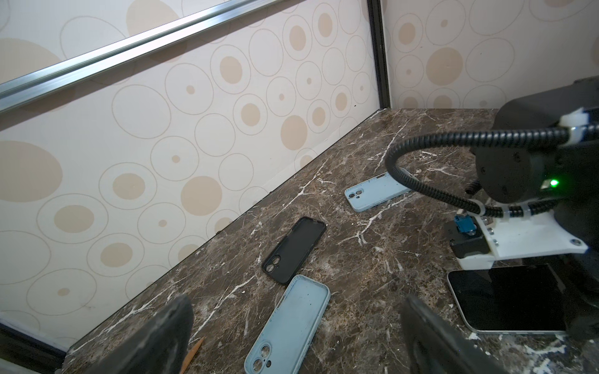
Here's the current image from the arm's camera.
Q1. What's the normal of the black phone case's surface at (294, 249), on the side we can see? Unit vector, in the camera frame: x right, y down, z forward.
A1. x=-0.34, y=-0.78, z=-0.53

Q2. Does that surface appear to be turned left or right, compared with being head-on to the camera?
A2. left

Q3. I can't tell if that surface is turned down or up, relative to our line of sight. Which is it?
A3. up

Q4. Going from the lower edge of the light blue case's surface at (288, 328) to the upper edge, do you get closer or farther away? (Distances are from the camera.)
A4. farther away

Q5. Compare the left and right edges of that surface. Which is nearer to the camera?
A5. the right edge

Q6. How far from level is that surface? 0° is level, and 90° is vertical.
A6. 0 degrees

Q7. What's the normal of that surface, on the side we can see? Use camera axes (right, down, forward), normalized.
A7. x=-0.35, y=-0.77, z=-0.54

